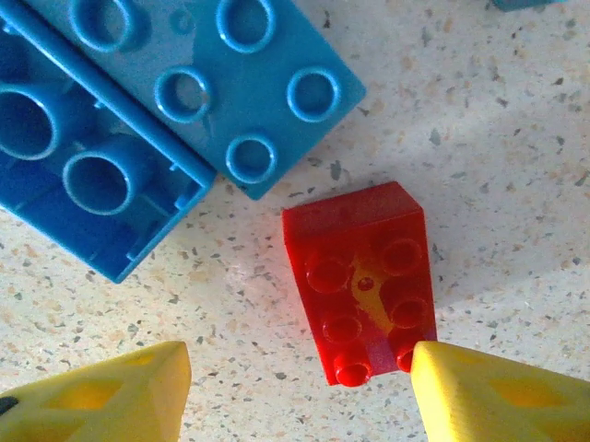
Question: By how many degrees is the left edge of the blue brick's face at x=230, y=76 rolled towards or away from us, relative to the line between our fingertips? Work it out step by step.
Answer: Normal (right, down, forward): [0.10, 0.40, -0.91]
Line between the fingertips: [1.00, -0.01, -0.01]
Result: 6 deg towards.

